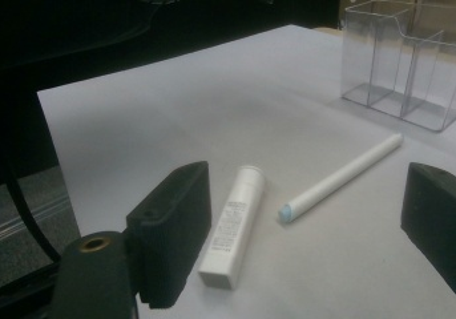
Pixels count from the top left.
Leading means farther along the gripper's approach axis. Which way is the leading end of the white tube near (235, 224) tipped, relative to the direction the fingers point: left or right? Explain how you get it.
Ends: upper (254, 167); lower (213, 287)
Axis, lower to upper (right, down, forward): (0.29, -0.66, 0.69)
Fingers: (0.16, -0.31, 0.94)
Result: Right
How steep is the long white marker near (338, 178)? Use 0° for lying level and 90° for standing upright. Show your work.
Ends: left (279, 218); right (402, 136)
Axis, right to left (right, down, forward): (-0.85, 0.42, -0.32)
Up: (-0.16, -0.78, -0.60)
Result: 0°
